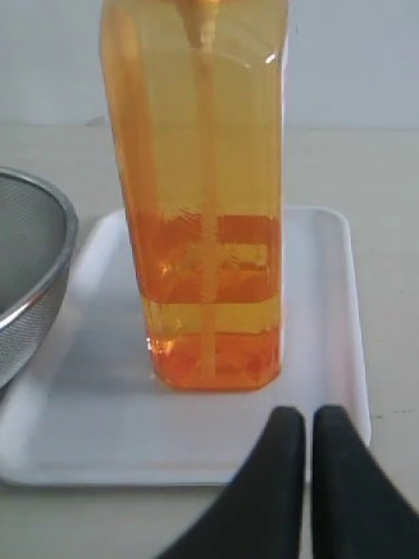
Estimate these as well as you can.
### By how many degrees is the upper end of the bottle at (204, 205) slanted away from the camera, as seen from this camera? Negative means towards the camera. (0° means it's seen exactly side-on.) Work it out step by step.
Ends: upper (179, 0); lower (225, 391)
Axis, lower to upper (right, down, forward): [-0.09, -0.80, -0.59]
Result: -33

